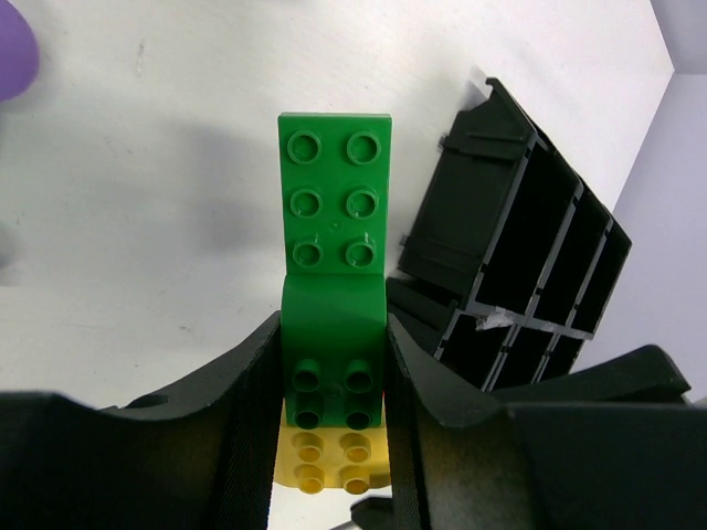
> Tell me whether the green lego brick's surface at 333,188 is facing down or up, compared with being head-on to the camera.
Down
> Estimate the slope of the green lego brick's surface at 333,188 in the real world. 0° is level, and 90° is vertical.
39°
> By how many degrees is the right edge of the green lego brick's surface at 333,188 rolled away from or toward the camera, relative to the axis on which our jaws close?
2° away from the camera
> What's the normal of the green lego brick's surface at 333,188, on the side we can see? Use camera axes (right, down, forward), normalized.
(0.03, 0.42, -0.90)
